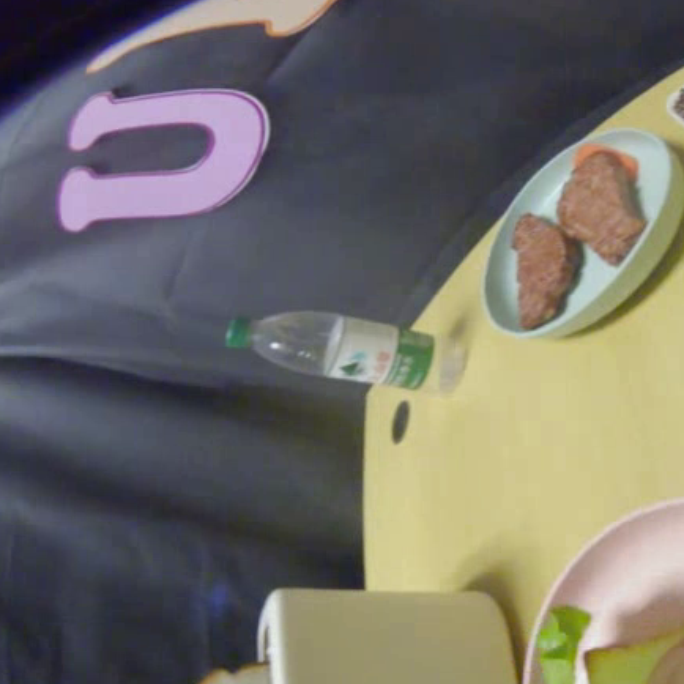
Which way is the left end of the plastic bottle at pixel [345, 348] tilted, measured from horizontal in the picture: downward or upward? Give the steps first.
Ends: left [228, 329]; right [461, 373]
Result: Up
